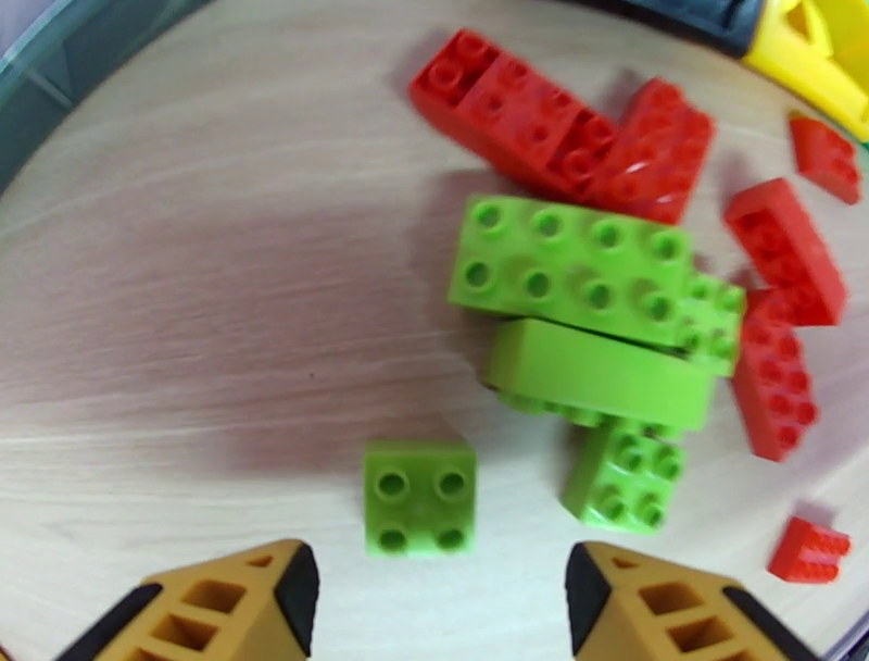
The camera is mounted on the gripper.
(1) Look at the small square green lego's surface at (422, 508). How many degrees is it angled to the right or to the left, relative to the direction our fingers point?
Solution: 6 deg right
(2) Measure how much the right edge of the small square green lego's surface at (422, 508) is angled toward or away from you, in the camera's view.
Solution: 4 deg away
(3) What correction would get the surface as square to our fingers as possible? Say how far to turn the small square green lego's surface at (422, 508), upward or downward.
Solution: turn it 28 deg down
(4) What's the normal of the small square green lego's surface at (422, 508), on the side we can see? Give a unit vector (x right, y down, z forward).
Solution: (0.10, -0.03, -0.99)
